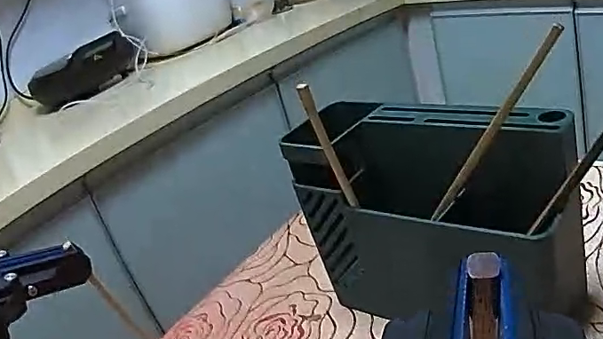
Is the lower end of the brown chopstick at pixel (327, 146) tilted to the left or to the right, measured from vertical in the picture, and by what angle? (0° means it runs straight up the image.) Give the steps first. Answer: Ends: lower (355, 208); upper (299, 83)
Result: 24° right
